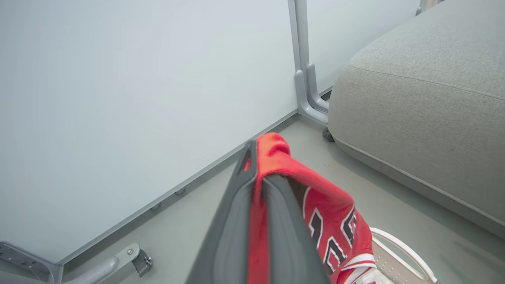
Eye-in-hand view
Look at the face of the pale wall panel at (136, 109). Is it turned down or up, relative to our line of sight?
down
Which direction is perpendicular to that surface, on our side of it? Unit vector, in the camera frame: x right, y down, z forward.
x=0.57, y=0.42, z=-0.70
